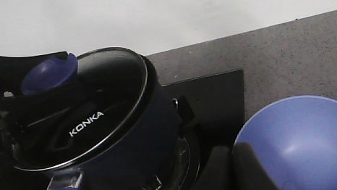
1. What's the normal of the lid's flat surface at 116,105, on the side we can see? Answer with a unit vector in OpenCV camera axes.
(-0.38, -0.66, -0.65)
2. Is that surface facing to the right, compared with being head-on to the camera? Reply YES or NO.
NO
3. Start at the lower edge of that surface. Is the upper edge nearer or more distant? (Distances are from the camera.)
more distant
